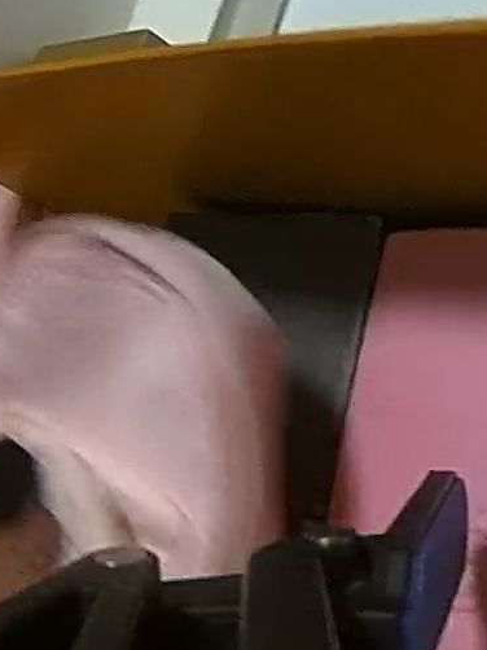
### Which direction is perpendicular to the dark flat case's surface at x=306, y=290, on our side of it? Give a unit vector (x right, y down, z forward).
x=-0.61, y=-0.32, z=-0.72

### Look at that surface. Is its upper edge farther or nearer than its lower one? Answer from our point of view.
Farther.

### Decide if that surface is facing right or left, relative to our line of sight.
Left.

